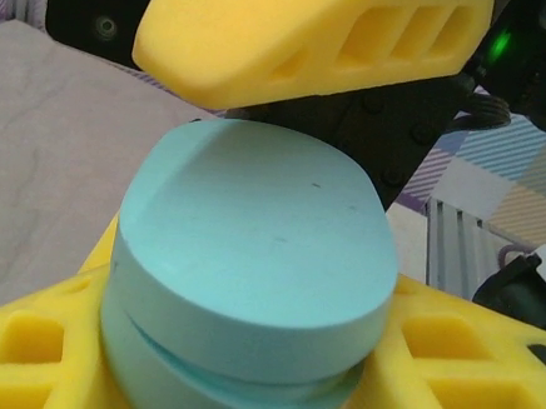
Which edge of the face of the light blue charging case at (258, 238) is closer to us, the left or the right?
left
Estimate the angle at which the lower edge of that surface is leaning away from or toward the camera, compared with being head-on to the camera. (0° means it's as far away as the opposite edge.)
52° toward
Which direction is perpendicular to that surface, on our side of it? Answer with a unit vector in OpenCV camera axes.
[0.20, -0.81, -0.55]
